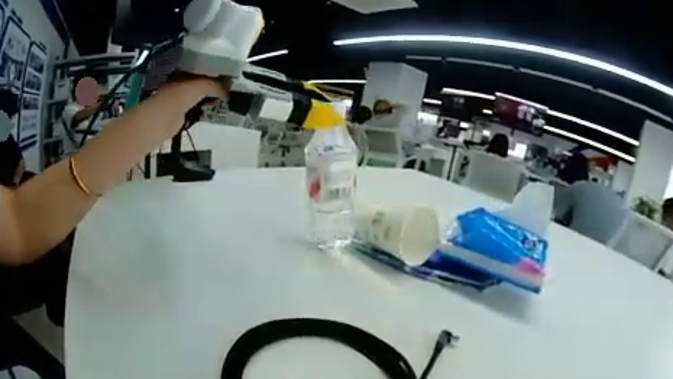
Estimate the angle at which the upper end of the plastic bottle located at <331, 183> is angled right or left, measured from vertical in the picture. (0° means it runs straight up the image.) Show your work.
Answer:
Ends: upper <328, 118>; lower <335, 248>
Result: left by 3 degrees
